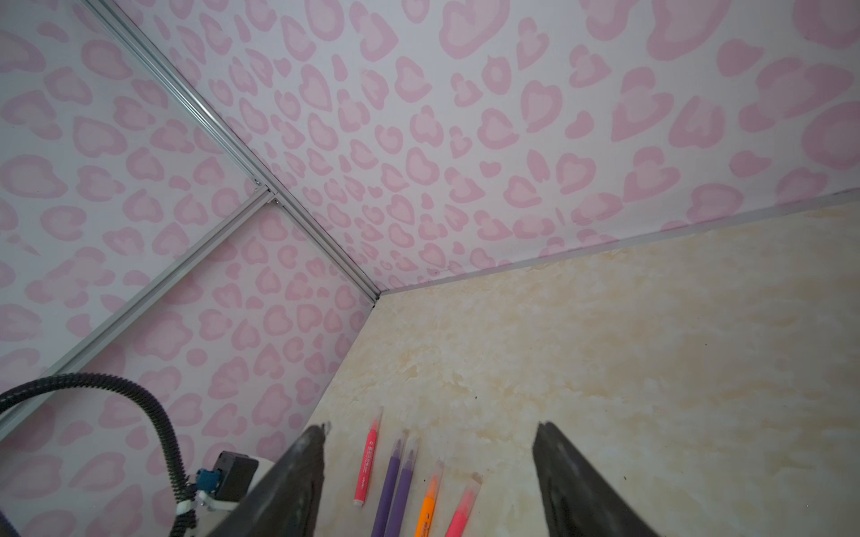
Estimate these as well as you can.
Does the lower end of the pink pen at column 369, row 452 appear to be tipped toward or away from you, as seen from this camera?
toward
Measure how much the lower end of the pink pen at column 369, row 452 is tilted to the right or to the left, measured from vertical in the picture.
12° left
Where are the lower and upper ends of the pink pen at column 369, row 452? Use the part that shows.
column 357, row 505 and column 379, row 406
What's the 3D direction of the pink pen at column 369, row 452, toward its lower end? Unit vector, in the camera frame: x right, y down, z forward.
[-0.07, 0.55, -0.83]
